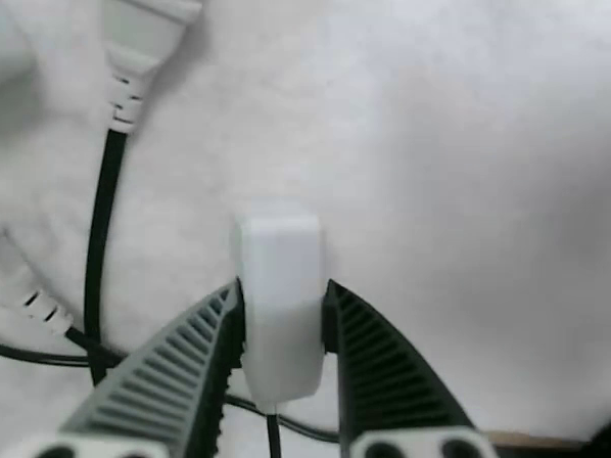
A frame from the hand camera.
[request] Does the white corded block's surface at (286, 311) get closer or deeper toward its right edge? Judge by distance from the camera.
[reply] Deeper.
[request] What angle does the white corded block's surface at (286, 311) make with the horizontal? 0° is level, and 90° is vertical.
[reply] 13 deg.
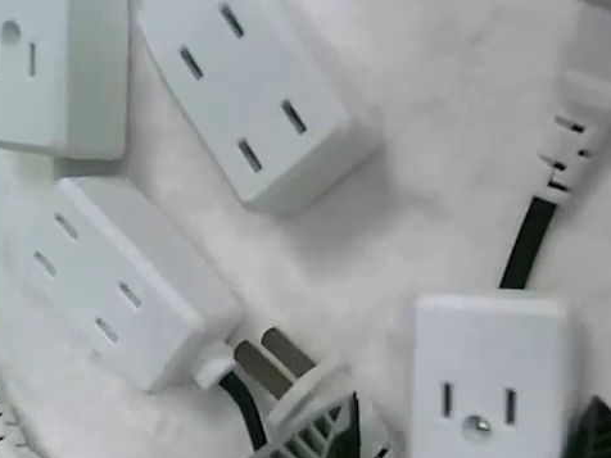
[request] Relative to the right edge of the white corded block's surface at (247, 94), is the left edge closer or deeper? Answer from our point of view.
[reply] Deeper.
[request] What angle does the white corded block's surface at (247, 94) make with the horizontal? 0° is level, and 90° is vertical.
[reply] 2 deg.
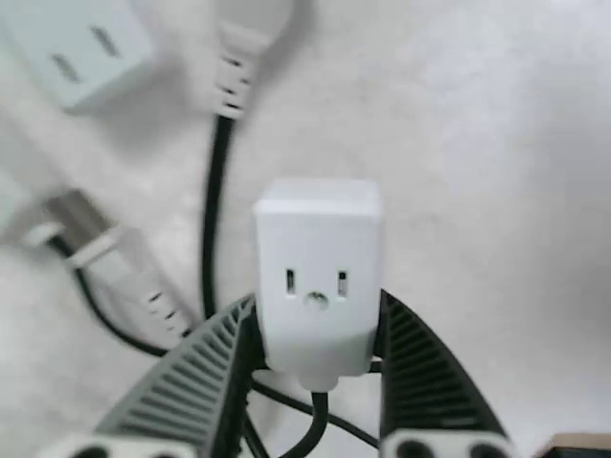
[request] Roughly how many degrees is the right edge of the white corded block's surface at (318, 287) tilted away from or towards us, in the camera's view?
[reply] Towards by 3 deg.
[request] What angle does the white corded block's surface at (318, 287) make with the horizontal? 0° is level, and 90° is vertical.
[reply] 5 deg.
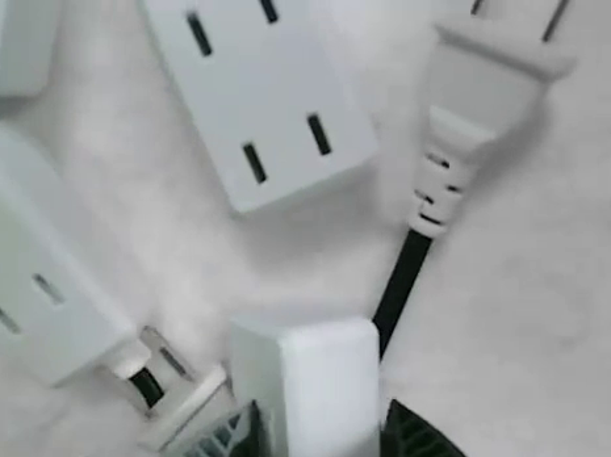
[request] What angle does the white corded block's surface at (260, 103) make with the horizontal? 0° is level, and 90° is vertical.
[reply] 3 deg.
